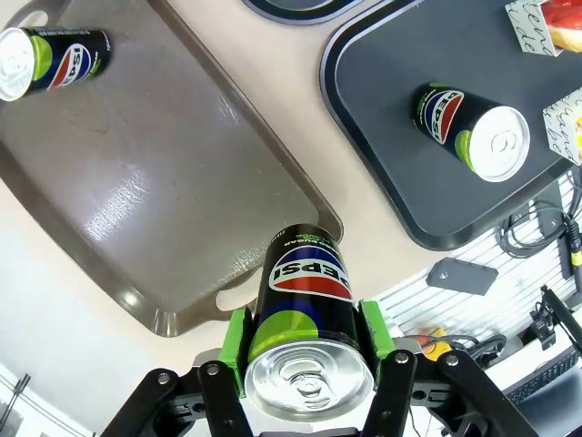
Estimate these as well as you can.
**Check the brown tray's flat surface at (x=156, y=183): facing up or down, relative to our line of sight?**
Down.

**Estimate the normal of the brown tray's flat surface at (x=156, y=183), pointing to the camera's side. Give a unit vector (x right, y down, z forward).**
x=0.00, y=0.49, z=-0.87

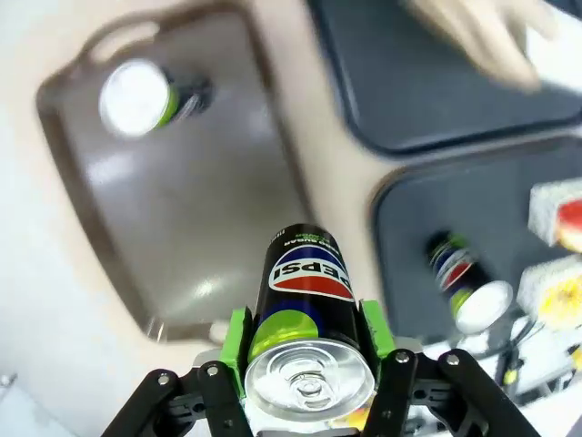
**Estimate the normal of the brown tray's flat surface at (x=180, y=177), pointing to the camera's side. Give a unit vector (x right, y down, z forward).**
x=-0.06, y=0.41, z=-0.91

